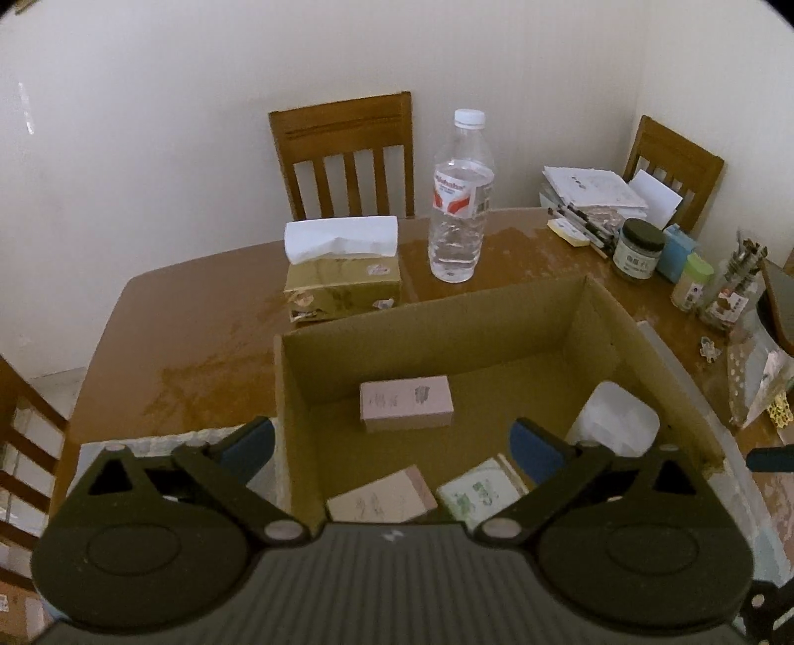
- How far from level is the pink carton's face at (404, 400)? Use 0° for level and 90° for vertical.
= 5 degrees
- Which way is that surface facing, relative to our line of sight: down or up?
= Up
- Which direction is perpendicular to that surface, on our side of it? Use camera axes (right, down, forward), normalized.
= (-0.01, -0.65, -0.76)
